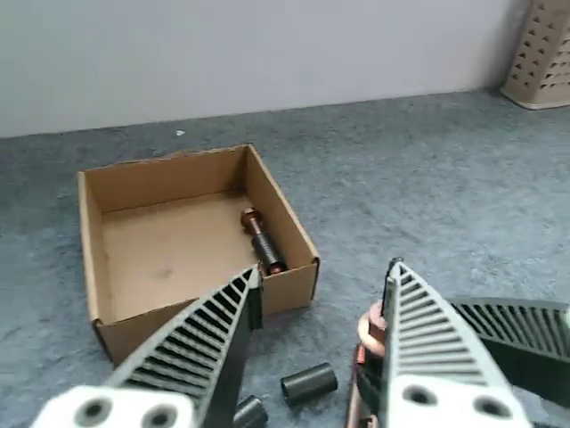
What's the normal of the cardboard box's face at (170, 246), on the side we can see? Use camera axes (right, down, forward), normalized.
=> [0.08, -0.72, -0.69]
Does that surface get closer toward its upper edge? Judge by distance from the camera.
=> No
